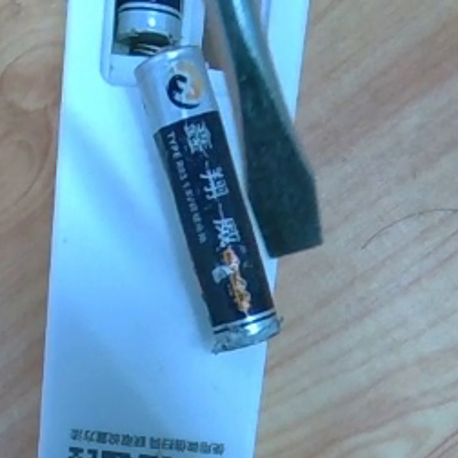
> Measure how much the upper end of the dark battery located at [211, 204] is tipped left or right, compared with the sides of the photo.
left by 16 degrees
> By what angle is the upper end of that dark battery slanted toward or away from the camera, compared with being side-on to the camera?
away by 7 degrees
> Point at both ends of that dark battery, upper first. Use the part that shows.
[166, 50] and [251, 344]
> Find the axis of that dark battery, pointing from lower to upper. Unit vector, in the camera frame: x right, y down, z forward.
(-0.29, -0.95, 0.09)
